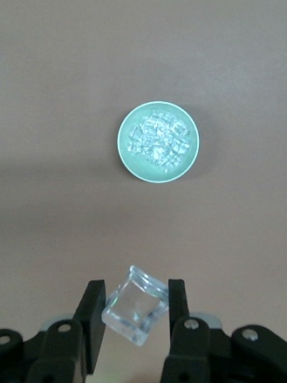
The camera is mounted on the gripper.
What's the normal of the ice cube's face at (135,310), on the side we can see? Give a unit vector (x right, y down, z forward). [0.16, -0.42, -0.89]
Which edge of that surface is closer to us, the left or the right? Left
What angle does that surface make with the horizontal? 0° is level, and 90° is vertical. 40 degrees
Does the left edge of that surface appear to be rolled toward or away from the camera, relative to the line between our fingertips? Toward
